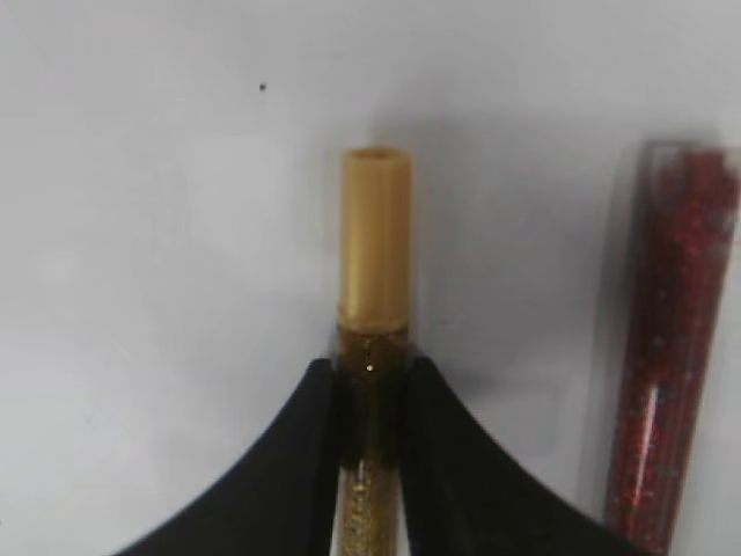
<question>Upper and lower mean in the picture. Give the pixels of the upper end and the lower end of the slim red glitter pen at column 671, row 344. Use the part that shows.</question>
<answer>column 705, row 148 and column 637, row 547</answer>
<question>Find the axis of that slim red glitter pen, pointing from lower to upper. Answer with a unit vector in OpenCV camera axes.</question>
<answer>x=-0.03, y=-0.92, z=-0.39</answer>
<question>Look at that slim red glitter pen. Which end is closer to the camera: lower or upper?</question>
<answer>upper</answer>
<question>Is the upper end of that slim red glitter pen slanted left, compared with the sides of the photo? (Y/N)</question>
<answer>N</answer>
